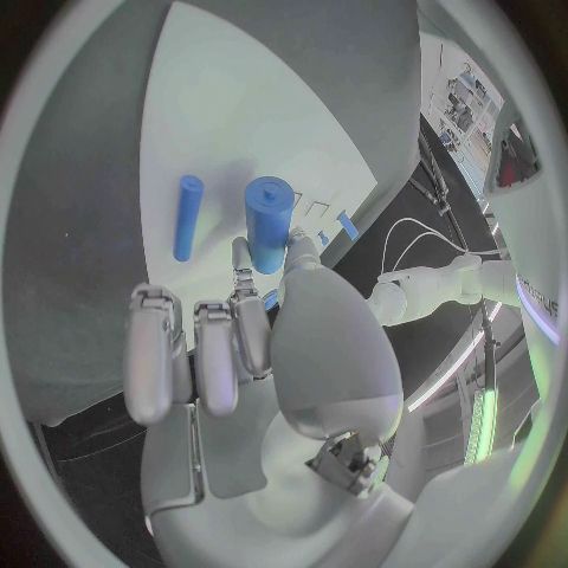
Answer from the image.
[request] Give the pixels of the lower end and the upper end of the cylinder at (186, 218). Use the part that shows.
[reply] (181, 261) and (194, 176)
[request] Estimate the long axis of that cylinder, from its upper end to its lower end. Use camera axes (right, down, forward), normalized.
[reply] [-0.53, 0.59, 0.61]
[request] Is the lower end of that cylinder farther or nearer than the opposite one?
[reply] Farther.
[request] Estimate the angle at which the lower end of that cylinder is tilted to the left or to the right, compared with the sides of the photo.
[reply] 9° left.
